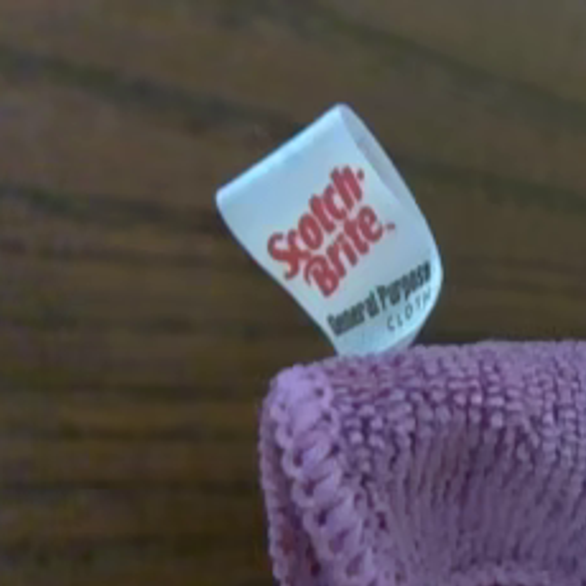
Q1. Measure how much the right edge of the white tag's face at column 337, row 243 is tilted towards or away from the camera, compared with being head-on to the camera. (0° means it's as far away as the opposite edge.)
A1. 6° away

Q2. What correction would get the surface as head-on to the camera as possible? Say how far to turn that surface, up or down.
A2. turn it 11° down

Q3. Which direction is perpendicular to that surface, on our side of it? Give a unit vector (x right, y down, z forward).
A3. [0.05, -0.13, -0.99]

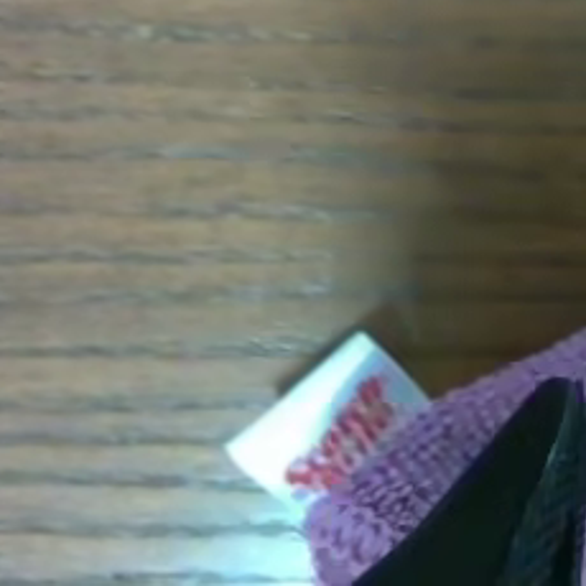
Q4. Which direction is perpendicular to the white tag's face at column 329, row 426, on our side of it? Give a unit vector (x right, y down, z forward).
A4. [-0.32, 0.07, -0.94]

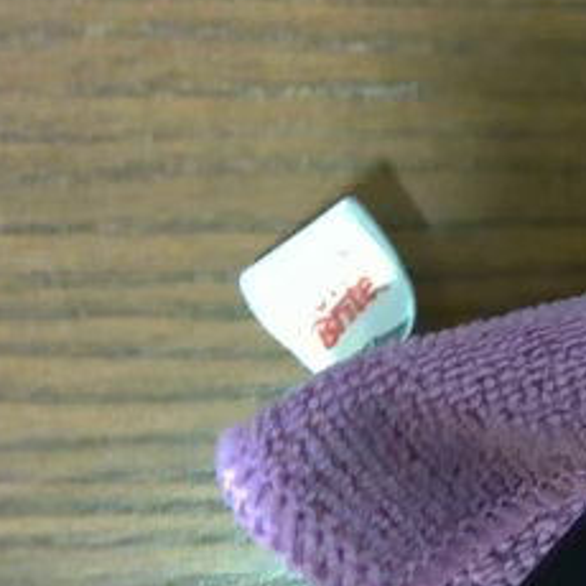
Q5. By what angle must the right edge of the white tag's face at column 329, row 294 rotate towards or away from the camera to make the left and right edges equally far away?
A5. turn it 19° away from the camera

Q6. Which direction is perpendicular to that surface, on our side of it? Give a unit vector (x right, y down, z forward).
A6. [-0.36, 0.07, -0.93]

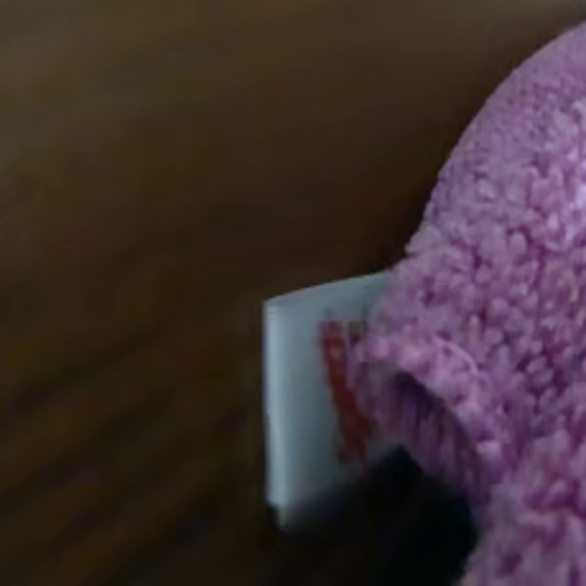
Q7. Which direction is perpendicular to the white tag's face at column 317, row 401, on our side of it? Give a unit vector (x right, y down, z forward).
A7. [0.69, 0.18, -0.71]

